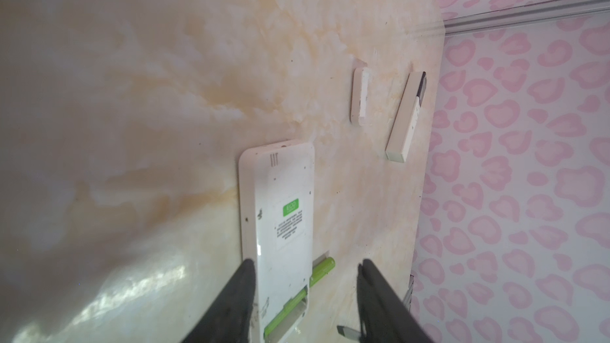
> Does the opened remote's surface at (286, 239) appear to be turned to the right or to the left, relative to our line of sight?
right
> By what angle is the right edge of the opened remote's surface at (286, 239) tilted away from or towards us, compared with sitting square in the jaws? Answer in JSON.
{"direction": "away", "degrees": 50}
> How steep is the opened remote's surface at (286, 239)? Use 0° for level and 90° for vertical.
1°
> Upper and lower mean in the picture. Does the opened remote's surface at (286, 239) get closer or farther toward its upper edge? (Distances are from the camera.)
closer
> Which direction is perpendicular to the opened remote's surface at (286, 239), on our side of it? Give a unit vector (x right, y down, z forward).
x=0.77, y=0.21, z=-0.60
